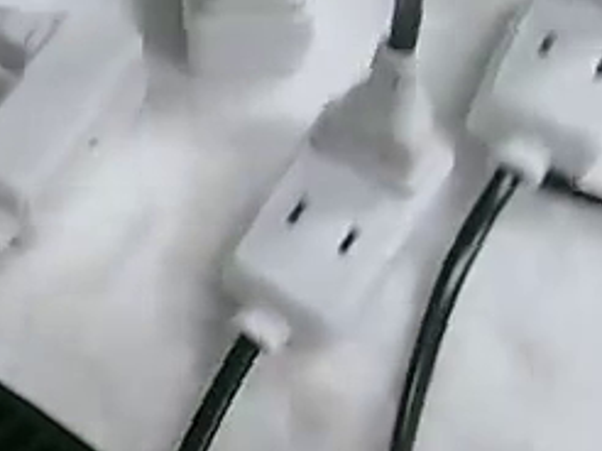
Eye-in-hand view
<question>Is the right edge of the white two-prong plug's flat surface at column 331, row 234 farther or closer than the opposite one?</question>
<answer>farther</answer>
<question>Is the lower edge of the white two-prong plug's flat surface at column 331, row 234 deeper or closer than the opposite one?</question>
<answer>closer</answer>
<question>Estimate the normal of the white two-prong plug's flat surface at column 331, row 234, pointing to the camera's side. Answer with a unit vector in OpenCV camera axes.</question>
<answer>(0.18, -0.35, -0.92)</answer>
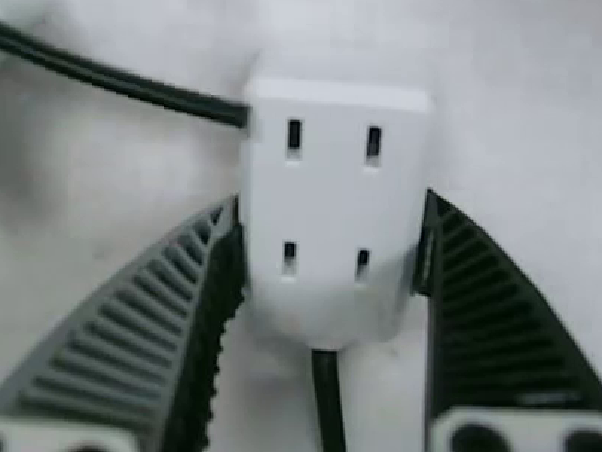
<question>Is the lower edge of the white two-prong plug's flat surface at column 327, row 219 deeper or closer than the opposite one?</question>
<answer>deeper</answer>
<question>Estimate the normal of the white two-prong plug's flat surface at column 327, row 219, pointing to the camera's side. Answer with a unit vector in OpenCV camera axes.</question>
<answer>(-0.08, 0.54, -0.84)</answer>
